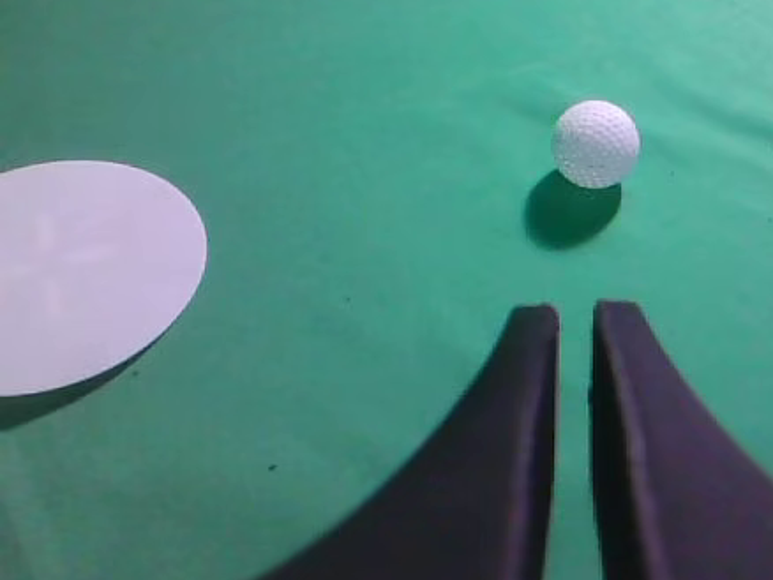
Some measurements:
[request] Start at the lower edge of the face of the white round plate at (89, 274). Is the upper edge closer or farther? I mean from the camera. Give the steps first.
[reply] Normal (right, down, forward): x=-0.05, y=-0.58, z=-0.81
Result: farther
